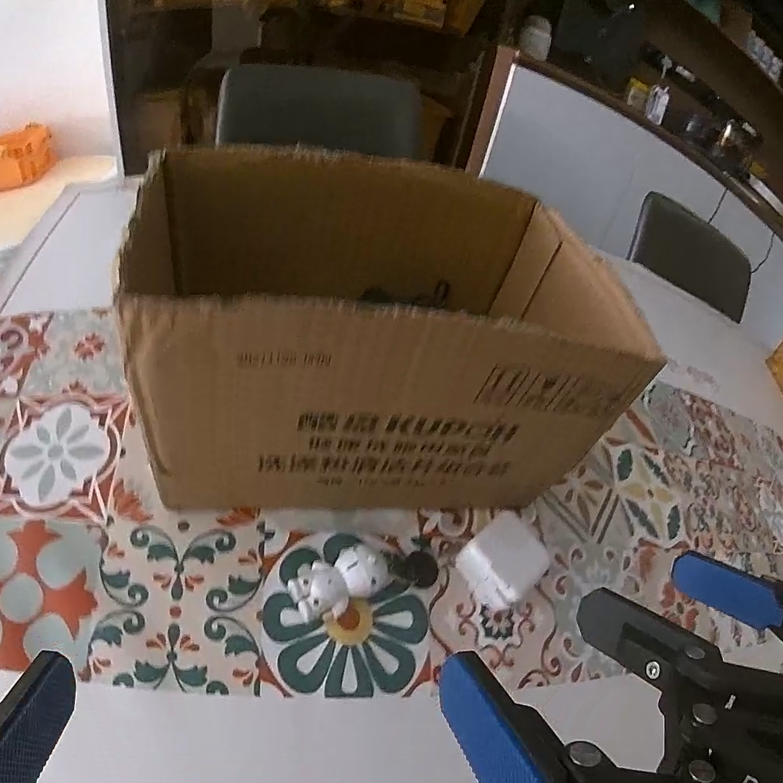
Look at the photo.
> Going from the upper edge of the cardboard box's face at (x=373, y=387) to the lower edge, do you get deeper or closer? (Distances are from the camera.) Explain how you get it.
Normal (right, down, forward): [0.16, 0.78, -0.61]
Result: Deeper.
